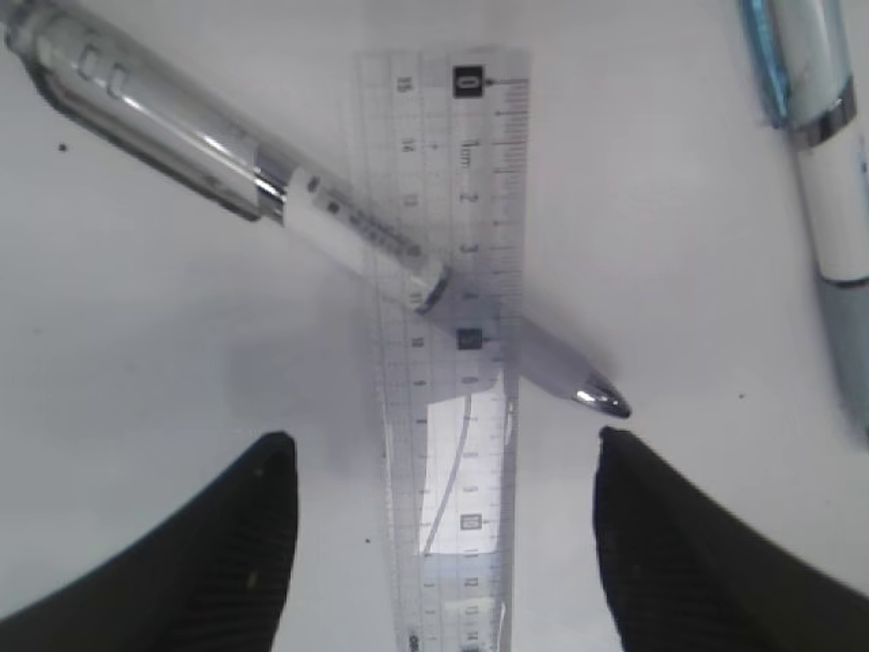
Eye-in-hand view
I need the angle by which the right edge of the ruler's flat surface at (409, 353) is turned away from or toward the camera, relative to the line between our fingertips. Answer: 6 degrees away
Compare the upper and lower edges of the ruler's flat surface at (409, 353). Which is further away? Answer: lower
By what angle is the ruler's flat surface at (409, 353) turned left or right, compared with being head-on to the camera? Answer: 4 degrees right
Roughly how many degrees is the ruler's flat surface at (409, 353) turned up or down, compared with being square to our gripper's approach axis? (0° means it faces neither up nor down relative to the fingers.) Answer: 1 degree down
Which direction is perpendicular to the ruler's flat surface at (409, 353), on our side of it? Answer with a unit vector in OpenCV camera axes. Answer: x=0.10, y=0.40, z=-0.91
